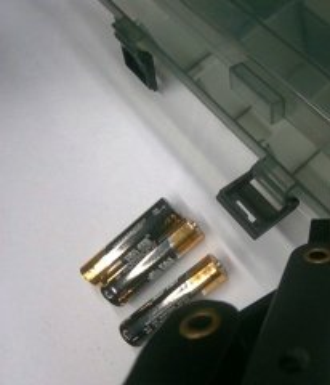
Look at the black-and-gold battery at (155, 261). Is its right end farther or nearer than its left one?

nearer

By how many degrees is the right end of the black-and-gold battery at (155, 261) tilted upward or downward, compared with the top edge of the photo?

up by 38 deg

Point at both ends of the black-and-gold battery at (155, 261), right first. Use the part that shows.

(198, 227) and (106, 299)

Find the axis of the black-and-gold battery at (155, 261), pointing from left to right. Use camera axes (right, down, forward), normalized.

x=0.76, y=-0.63, z=-0.18

